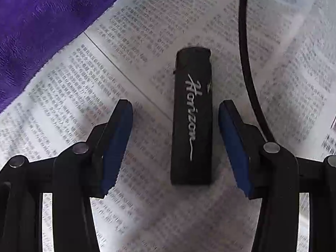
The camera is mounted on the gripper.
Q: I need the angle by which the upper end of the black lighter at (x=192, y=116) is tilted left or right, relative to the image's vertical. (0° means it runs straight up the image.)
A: 2° right
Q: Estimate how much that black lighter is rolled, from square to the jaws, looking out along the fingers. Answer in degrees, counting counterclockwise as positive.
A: -4
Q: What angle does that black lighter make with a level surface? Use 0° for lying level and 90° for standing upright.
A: 1°
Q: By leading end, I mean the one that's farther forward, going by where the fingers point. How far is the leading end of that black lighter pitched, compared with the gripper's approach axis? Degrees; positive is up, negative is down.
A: 46
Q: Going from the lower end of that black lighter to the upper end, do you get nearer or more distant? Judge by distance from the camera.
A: more distant
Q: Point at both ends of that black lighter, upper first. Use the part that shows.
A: (x=193, y=46) and (x=189, y=185)
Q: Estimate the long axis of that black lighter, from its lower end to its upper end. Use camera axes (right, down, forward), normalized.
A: (0.06, -0.99, 0.15)
